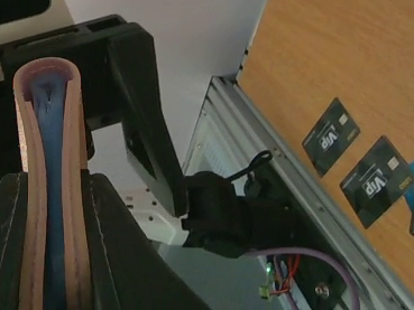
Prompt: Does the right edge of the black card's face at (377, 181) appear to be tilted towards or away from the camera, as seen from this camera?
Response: Towards

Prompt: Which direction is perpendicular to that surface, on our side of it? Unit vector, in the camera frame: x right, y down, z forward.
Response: [-0.91, -0.06, -0.41]

